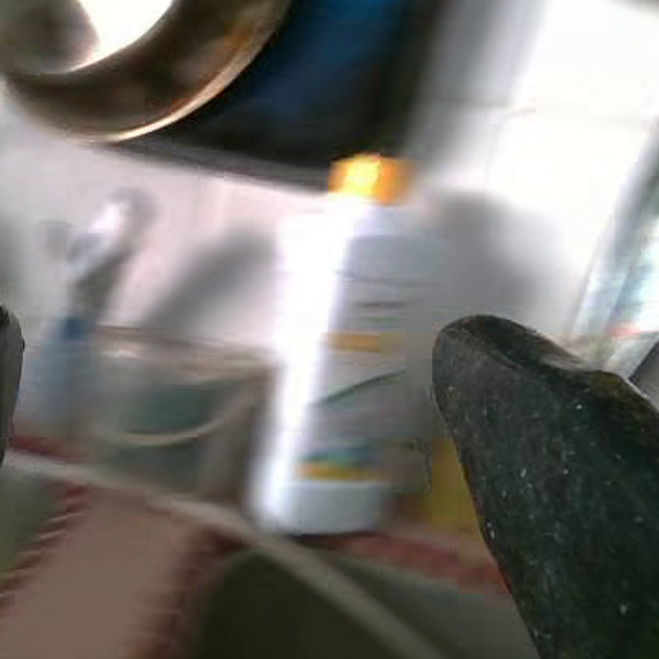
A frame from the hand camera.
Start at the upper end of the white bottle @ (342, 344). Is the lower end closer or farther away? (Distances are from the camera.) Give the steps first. Ends: lower (318, 538); upper (365, 155)
Axis, upper to lower (right, down, forward): [-0.12, 0.98, 0.15]
Result: Farther away
